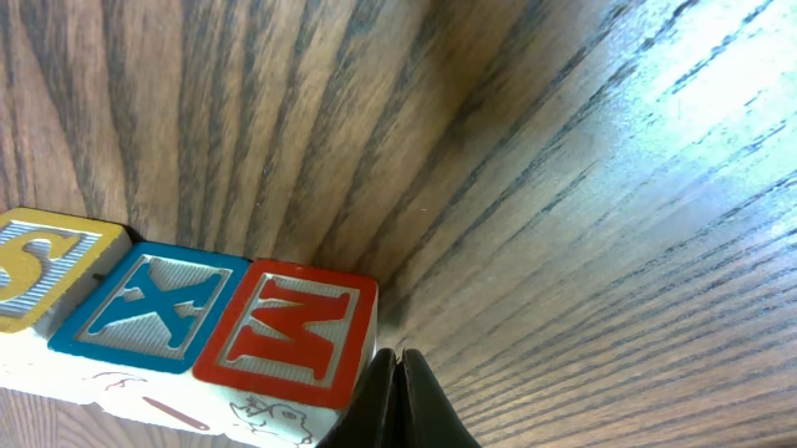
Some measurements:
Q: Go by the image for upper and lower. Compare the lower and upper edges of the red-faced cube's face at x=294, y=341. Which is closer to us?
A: Lower.
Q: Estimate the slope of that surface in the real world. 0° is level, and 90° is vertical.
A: 88 degrees.
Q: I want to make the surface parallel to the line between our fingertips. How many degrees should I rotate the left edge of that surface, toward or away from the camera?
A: Turn it away from the camera by 3 degrees.
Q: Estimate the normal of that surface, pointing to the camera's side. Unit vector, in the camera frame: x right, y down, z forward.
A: (0.07, -0.70, -0.71)
